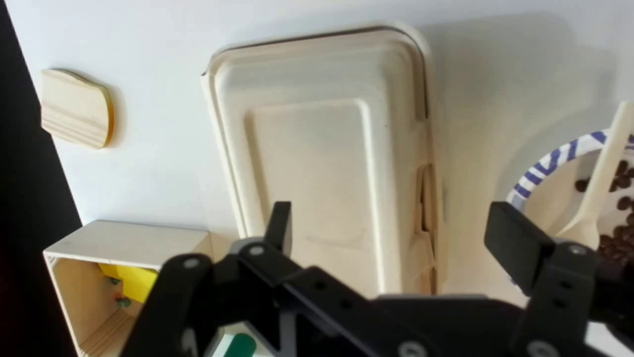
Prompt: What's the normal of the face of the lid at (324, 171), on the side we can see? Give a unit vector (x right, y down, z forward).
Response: [-0.20, 0.35, -0.91]

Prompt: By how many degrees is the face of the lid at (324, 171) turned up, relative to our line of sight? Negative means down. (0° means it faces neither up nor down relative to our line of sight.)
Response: -20

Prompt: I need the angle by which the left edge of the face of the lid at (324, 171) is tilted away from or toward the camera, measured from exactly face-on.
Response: away by 11°

